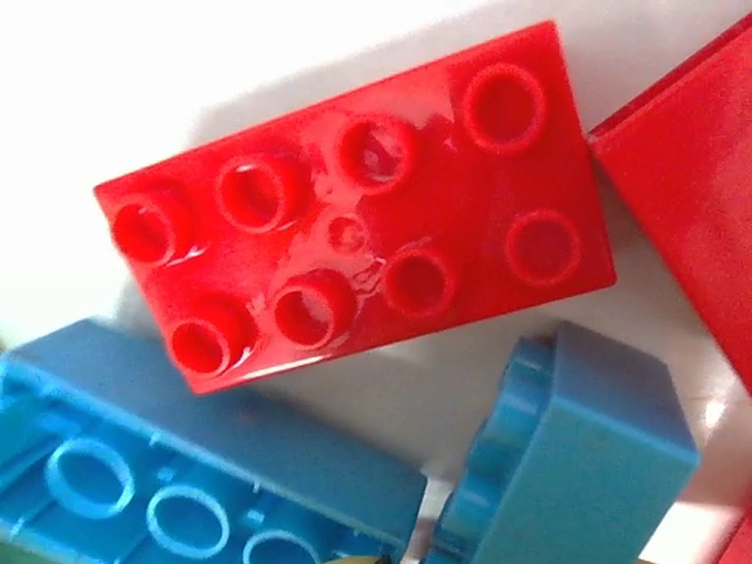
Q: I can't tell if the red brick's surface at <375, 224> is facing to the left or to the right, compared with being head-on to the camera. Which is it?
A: left
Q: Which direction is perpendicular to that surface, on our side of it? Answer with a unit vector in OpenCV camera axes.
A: x=-0.31, y=0.20, z=-0.93
